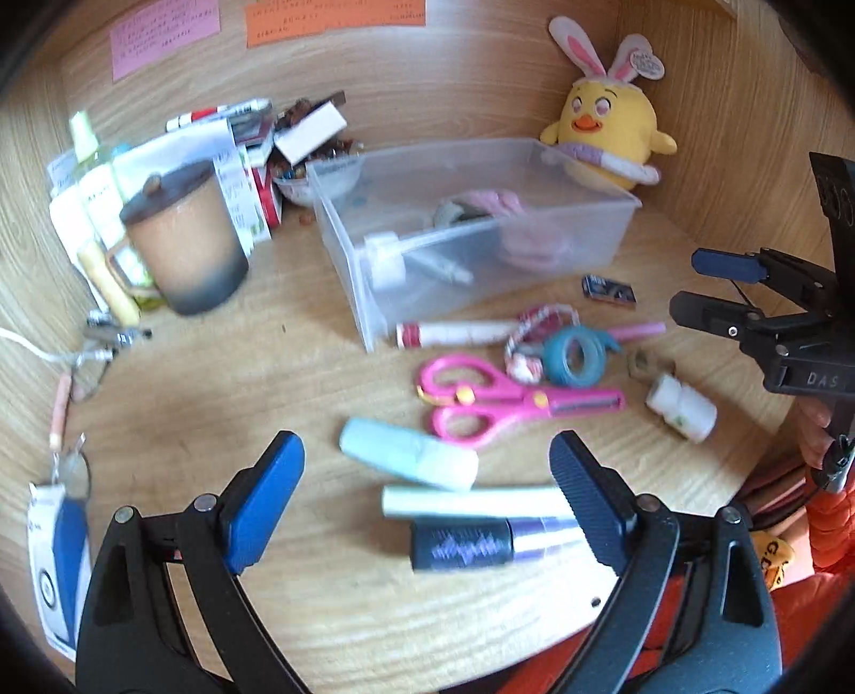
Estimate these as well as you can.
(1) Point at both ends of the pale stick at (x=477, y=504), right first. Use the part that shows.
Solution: (x=573, y=498) and (x=381, y=501)
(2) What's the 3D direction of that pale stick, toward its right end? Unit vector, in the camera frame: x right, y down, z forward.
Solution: x=1.00, y=0.04, z=-0.02
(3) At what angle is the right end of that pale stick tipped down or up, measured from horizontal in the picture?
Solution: Up by 1°
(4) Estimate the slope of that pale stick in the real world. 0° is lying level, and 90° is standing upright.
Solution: 0°
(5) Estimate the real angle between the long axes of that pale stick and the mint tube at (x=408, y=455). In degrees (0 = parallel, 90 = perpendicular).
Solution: 15°
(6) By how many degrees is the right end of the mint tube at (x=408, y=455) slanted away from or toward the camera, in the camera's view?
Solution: Toward the camera by 8°
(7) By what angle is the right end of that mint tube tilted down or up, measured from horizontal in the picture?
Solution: Down by 17°
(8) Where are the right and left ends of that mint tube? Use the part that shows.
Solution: (x=477, y=474) and (x=340, y=431)
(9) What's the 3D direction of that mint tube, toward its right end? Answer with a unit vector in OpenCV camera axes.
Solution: x=0.95, y=0.25, z=-0.17
